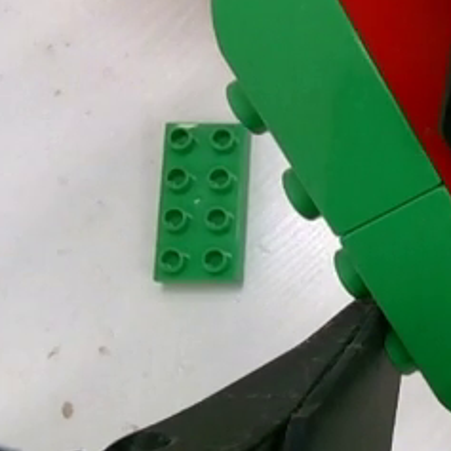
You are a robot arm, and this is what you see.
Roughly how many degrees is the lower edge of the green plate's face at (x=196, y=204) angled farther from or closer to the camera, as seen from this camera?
15° closer.

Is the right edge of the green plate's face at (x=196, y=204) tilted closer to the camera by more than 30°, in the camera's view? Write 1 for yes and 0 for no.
0

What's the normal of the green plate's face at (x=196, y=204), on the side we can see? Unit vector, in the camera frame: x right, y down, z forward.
[-0.25, -0.23, -0.94]

